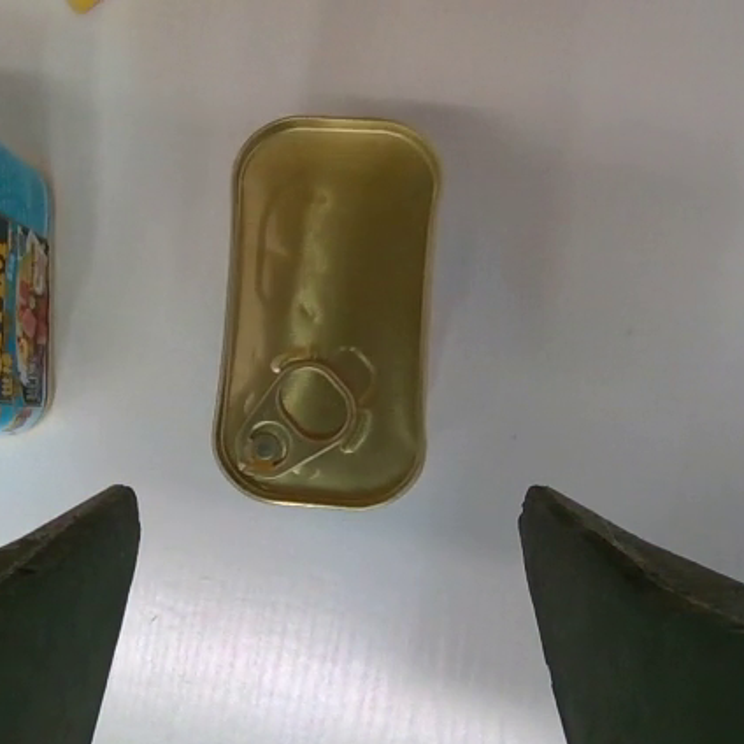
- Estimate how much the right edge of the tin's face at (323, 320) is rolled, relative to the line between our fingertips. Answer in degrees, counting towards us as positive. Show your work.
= Normal (right, down, forward): (-0.07, -0.09, -0.99)
Line between the fingertips: (1.00, 0.00, 0.06)
Result: 7
